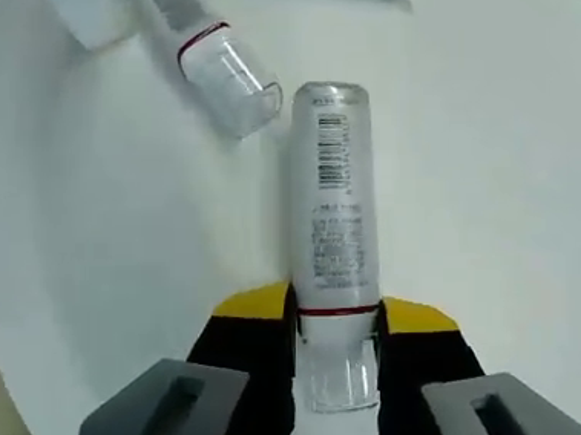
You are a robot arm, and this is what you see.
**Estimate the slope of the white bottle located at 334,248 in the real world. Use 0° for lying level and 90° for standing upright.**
3°

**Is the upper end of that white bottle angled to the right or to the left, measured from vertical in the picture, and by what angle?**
3° to the left

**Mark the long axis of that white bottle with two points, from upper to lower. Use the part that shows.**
327,82 and 343,410

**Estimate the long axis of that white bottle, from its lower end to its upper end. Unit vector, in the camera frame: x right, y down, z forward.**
[-0.02, -1.00, 0.06]

